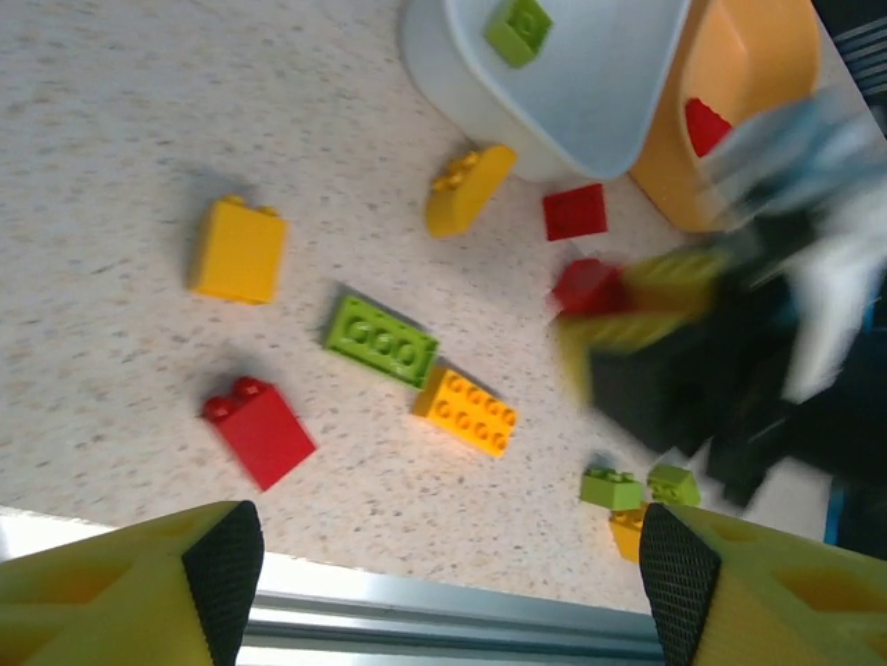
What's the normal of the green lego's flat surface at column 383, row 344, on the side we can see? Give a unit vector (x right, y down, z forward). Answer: [0.53, 0.11, -0.84]
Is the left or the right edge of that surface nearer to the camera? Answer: Left.
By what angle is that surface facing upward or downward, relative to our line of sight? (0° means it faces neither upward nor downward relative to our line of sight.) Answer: 8 deg down.
